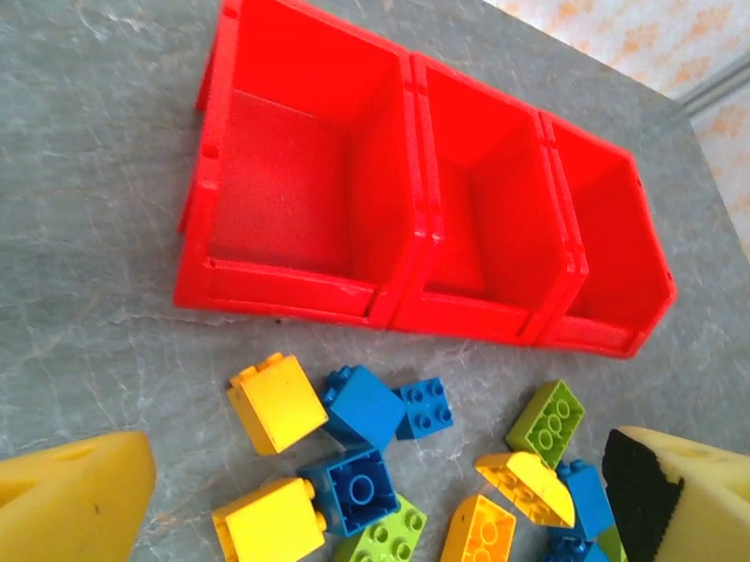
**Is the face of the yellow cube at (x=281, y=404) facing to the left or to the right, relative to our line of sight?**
To the right.

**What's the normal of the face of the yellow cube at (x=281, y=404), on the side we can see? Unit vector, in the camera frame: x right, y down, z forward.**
x=0.48, y=-0.36, z=-0.80

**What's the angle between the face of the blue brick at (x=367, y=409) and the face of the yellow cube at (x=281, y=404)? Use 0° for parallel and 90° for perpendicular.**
1°.

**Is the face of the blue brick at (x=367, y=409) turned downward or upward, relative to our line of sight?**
Upward.

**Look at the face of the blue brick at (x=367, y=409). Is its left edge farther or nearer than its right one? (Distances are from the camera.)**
Nearer.

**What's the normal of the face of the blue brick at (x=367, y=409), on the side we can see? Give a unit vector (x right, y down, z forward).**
x=0.47, y=-0.36, z=-0.81

